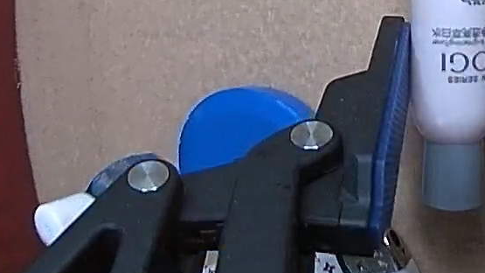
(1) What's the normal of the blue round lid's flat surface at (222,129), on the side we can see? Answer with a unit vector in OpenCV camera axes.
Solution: [-0.53, 0.08, -0.85]
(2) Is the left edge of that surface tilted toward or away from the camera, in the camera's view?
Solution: away from the camera
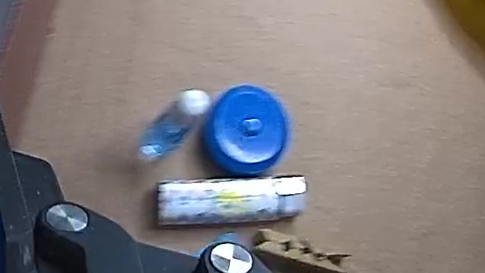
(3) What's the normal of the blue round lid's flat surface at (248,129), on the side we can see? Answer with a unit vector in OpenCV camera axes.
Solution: [0.35, -0.28, -0.89]
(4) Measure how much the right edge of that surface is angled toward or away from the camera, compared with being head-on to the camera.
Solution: 22° away from the camera
